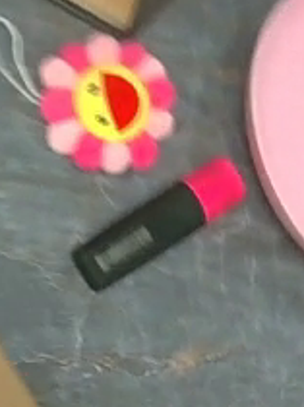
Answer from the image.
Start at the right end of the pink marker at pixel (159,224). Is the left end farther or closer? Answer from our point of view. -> Closer
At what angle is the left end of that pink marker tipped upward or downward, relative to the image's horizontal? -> 33 degrees downward
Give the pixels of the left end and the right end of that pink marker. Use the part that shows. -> (81,274) and (239,172)
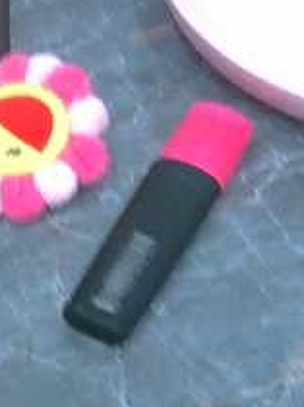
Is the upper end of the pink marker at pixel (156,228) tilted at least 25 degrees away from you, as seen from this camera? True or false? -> True
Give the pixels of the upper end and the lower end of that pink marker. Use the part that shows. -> (231,108) and (87,336)
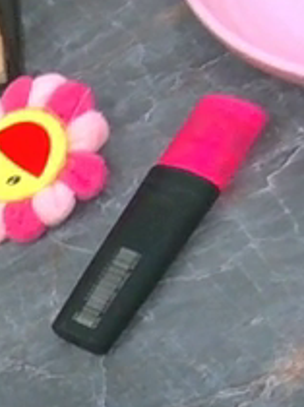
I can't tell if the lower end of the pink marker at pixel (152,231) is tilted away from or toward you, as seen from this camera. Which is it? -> Toward me
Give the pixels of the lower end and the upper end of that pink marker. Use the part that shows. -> (78,346) and (238,98)
